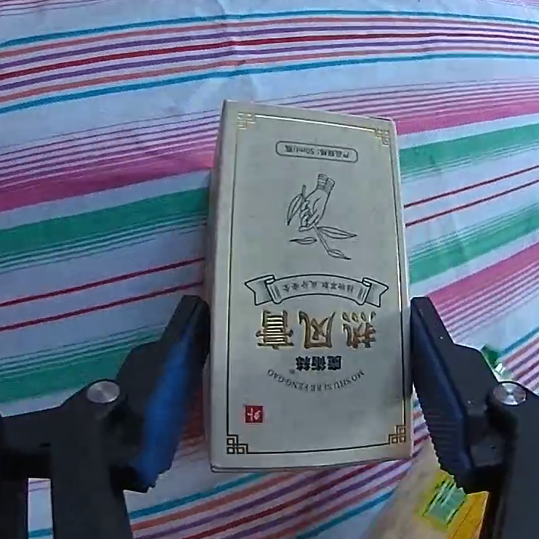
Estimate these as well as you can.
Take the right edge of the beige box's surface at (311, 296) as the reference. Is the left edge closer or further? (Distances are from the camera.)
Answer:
closer
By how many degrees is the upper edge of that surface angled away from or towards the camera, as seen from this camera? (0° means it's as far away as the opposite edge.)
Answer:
away by 8 deg
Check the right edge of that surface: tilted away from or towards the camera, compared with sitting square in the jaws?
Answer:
away
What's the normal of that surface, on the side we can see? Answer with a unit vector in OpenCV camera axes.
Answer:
[0.13, -0.20, -0.97]
